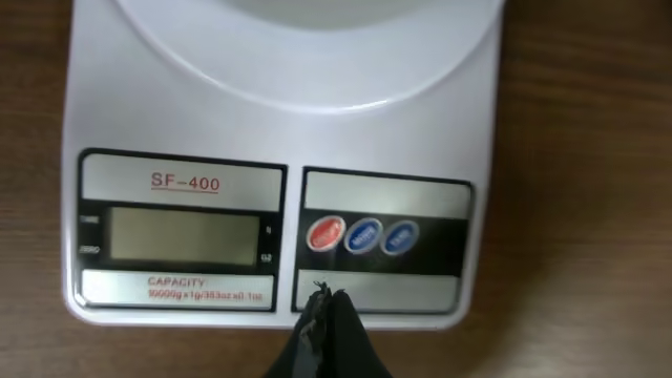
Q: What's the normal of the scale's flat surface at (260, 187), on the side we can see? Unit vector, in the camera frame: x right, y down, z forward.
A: (0.15, 0.10, -0.98)
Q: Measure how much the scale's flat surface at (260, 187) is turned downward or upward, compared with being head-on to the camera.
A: 5 deg down.
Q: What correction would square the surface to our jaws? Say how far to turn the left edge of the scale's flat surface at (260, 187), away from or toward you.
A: Turn it 9 deg away from me.
